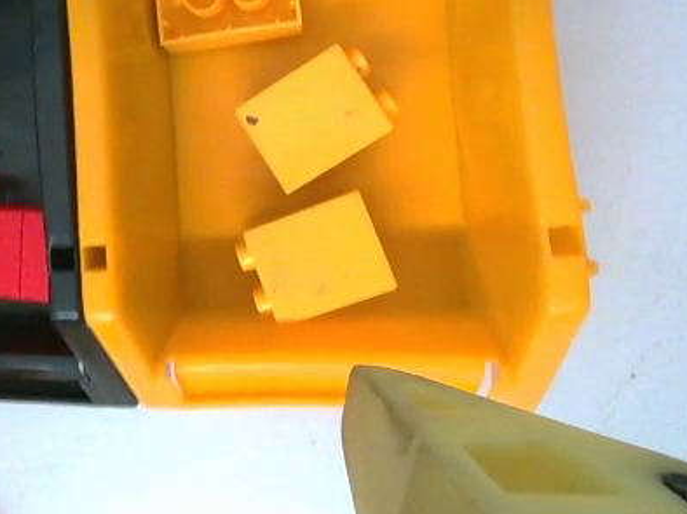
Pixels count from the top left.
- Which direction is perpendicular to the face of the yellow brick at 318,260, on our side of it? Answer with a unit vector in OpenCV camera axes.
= (0.04, 0.13, -0.99)
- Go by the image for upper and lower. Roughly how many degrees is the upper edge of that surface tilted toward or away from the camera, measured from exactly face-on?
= Toward the camera by 8 degrees
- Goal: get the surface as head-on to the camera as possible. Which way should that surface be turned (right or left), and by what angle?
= 0 degrees
